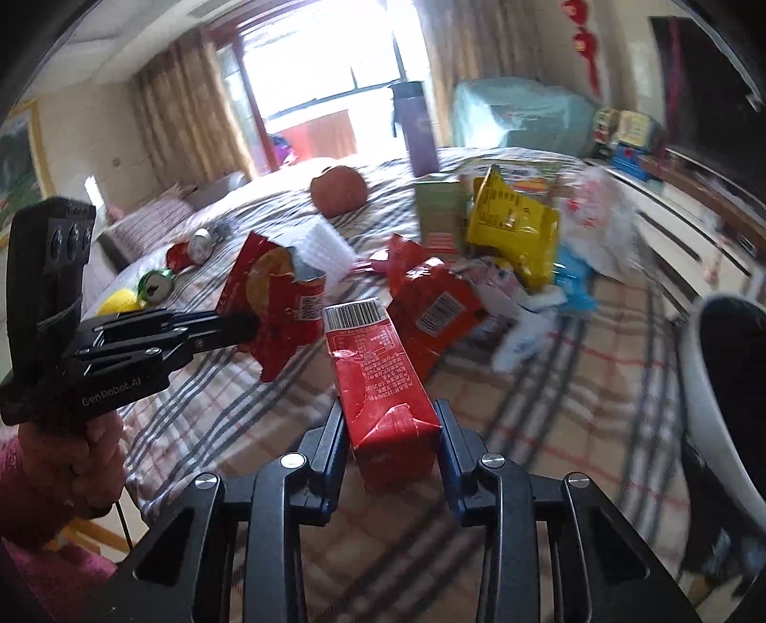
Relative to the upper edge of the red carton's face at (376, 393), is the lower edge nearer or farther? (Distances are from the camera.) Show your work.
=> Normal (right, down, forward): x=-0.08, y=-0.82, z=-0.57
Result: nearer
